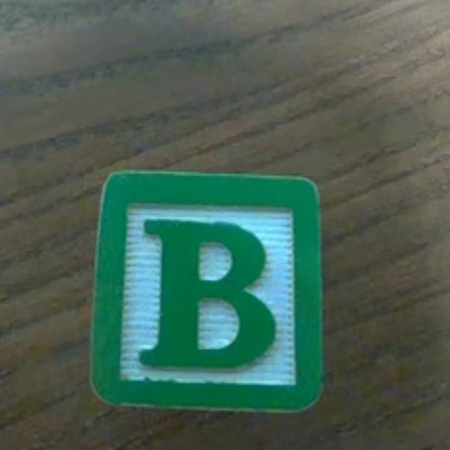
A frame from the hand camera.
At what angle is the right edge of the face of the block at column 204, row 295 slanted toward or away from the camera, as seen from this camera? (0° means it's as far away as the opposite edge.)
away by 1 degree
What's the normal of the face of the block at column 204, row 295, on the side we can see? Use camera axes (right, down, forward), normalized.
(0.05, -0.07, -1.00)
